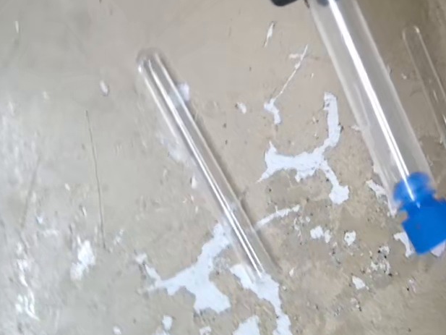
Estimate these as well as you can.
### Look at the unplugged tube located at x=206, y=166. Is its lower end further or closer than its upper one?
Closer

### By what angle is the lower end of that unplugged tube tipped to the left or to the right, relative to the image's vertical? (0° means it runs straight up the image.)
29 degrees right

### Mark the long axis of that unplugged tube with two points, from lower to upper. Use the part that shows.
x=267, y=274 and x=144, y=54

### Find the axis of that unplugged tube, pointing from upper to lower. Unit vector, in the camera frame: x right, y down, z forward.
[0.50, 0.84, -0.20]

